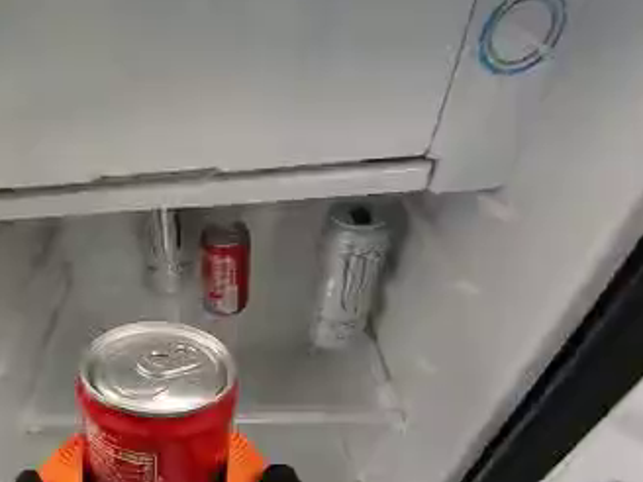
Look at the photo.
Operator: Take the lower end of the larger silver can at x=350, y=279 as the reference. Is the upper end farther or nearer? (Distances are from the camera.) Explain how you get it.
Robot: Ends: upper x=366, y=203; lower x=335, y=349
Axis, lower to upper (right, down, forward): (0.09, -0.87, -0.49)
Result: Nearer
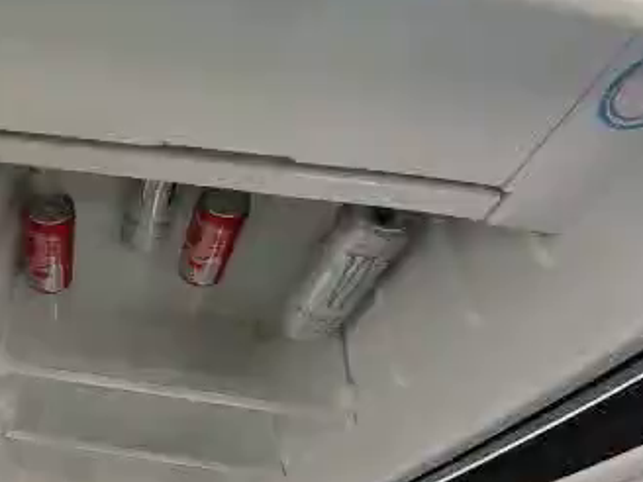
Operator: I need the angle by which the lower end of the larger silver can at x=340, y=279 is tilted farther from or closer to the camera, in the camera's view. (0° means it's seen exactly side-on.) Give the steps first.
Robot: Ends: lower x=294, y=340; upper x=393, y=209
Axis, upper to lower (right, down, forward): (-0.40, 0.72, 0.56)
Result: Farther from the camera by 37 degrees
